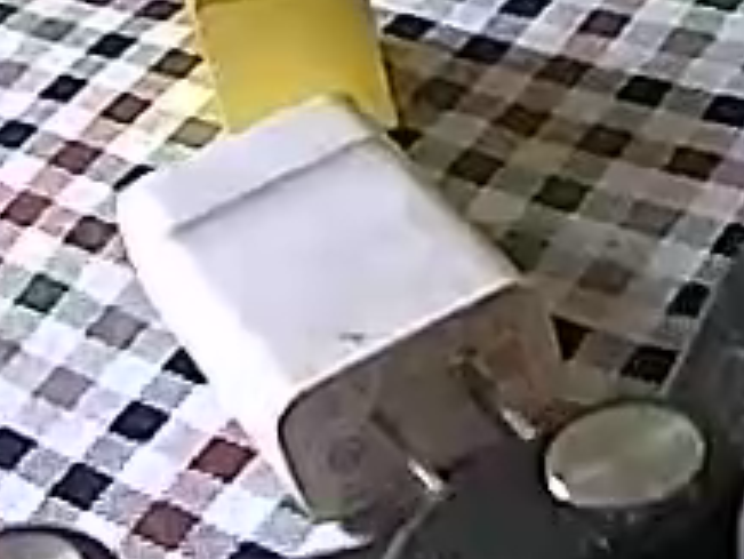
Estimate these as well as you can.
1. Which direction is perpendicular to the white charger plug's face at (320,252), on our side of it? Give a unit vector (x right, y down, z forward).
[-0.20, -0.71, -0.67]
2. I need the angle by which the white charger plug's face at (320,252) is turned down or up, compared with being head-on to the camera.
Up by 47°.
